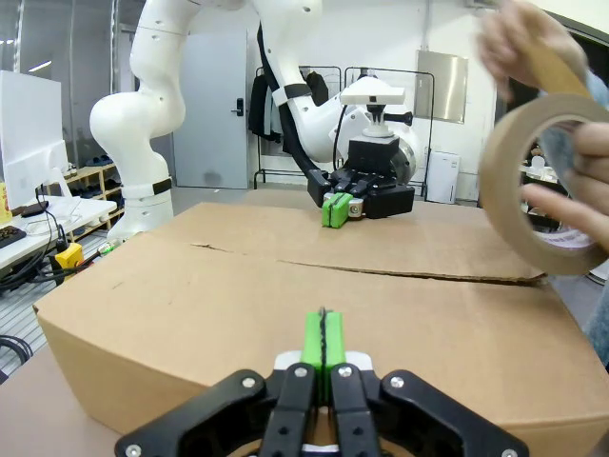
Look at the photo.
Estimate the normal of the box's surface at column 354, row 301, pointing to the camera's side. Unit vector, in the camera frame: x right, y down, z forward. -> [0.02, -0.93, -0.37]
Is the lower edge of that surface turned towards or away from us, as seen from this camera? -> towards us
